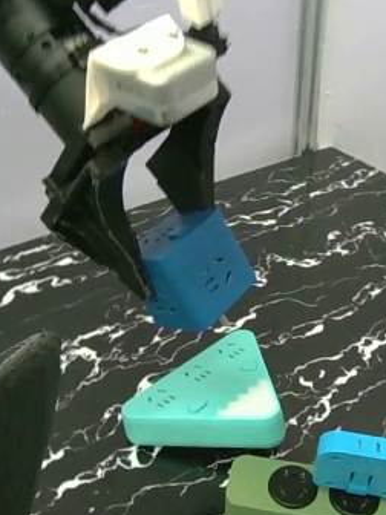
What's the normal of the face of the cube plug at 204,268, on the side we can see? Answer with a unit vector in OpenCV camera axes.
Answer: [0.56, -0.03, -0.83]
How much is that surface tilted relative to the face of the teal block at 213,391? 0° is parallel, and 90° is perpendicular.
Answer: 72 deg.
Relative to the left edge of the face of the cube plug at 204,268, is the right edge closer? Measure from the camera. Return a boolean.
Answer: False
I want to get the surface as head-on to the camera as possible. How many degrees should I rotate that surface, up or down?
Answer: Turn it down by 1 deg.
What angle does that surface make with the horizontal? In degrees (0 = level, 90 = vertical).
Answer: 62 deg.
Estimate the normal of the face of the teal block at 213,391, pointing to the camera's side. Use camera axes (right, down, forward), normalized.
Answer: [-0.16, -0.89, -0.44]
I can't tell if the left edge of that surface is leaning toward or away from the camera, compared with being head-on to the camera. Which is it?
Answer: Away.
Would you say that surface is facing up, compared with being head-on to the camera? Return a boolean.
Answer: True
